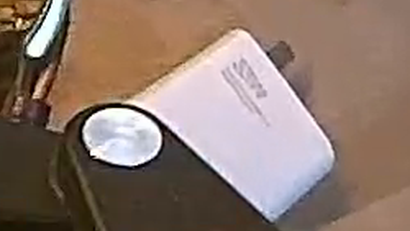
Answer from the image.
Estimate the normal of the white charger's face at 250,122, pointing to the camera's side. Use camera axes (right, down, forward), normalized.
[0.49, -0.43, -0.76]

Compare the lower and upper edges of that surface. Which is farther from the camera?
The upper edge

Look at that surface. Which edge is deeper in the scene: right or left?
The right edge

